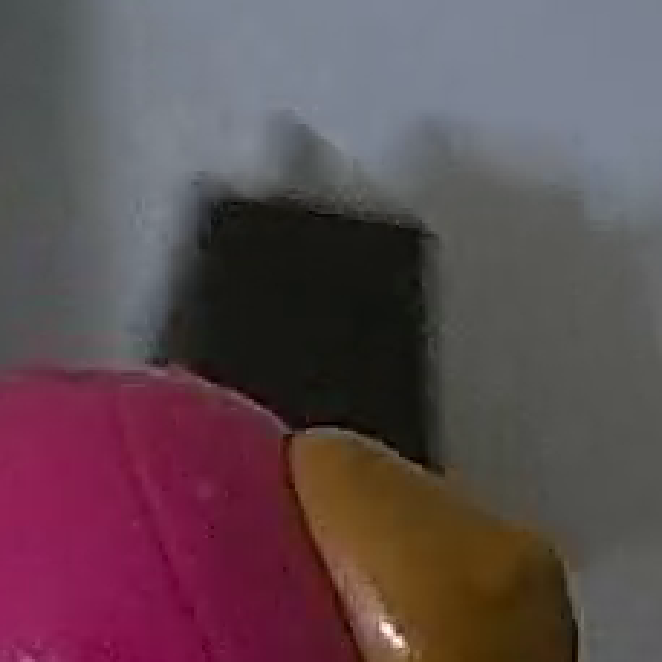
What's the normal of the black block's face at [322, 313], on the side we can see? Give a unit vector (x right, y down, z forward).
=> (0.22, -0.44, -0.87)
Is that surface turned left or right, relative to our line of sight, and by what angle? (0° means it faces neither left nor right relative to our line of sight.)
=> 14 deg right.
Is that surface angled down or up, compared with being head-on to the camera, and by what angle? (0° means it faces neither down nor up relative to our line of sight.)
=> 27 deg up.
